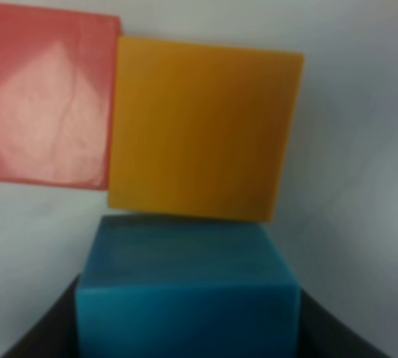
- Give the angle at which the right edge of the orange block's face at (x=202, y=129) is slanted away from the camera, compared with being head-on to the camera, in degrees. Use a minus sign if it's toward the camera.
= 7
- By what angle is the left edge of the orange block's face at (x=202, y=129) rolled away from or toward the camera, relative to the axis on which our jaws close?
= Toward the camera by 1°
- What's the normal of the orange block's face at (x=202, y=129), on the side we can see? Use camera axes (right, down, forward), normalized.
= (0.12, 0.13, -0.98)
